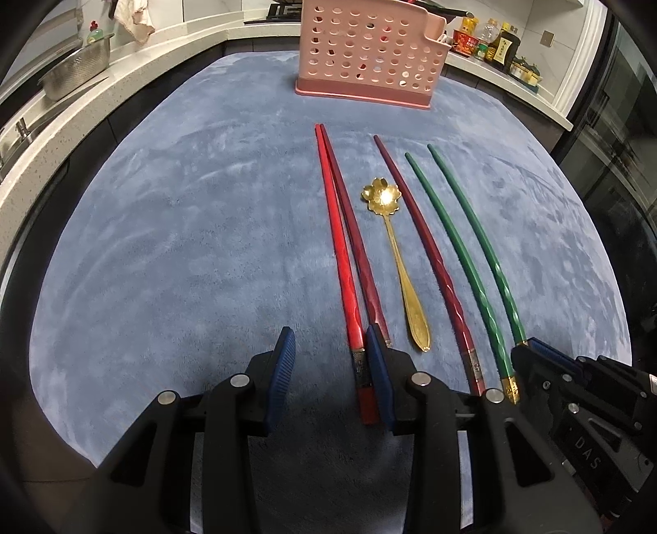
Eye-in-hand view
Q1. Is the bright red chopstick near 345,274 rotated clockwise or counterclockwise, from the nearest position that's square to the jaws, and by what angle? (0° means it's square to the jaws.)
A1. 10 degrees CCW

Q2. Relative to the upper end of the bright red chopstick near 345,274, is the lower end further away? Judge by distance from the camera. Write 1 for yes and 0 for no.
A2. 0

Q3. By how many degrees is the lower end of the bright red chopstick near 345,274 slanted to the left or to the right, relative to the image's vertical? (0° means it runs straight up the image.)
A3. 10 degrees right

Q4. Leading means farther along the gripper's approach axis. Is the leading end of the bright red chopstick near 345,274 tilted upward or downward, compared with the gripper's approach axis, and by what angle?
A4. 47 degrees up

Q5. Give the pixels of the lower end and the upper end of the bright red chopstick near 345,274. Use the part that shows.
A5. 369,424 and 317,124

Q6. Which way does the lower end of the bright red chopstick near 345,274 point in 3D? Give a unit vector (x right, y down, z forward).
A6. (0.13, 0.88, -0.46)

